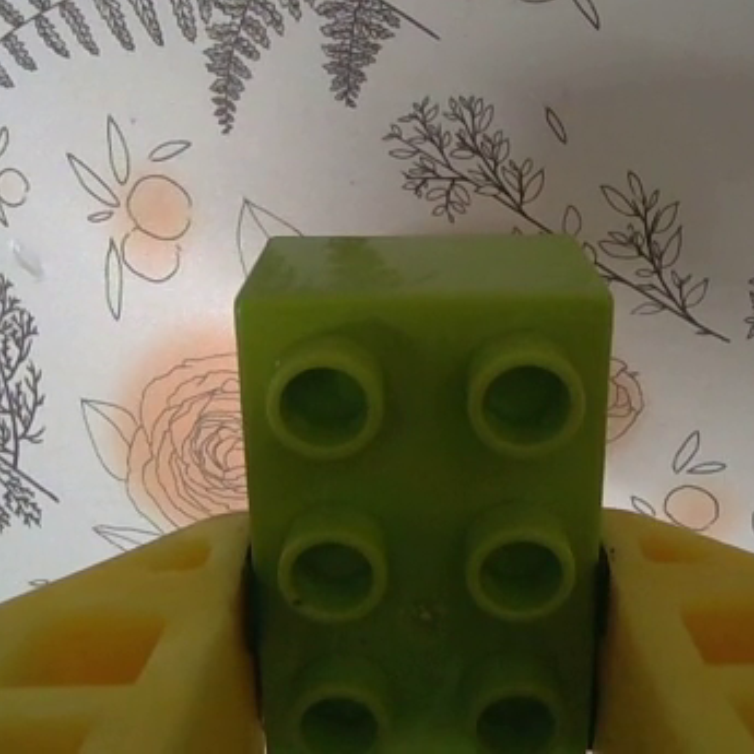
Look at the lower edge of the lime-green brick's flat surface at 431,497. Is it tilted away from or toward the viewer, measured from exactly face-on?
Away.
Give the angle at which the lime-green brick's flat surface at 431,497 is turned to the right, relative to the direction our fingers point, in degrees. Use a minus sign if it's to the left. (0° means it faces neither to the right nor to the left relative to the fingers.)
0
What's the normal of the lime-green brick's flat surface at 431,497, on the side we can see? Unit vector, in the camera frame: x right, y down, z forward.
x=-0.04, y=0.34, z=-0.94
